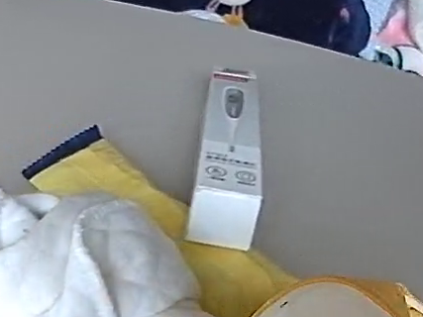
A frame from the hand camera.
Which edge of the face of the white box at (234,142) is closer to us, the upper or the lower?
Lower.
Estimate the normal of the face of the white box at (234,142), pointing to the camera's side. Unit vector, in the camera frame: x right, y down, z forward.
(0.15, -0.88, -0.45)
